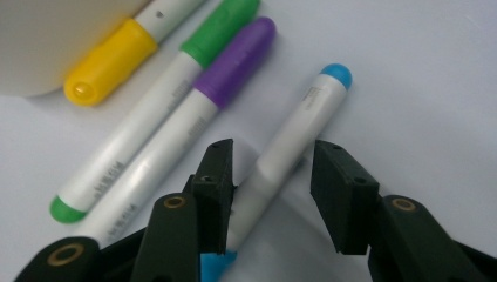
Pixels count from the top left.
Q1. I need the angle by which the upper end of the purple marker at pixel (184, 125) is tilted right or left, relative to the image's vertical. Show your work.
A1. Ends: upper (271, 20); lower (88, 243)
Result: 39° right.

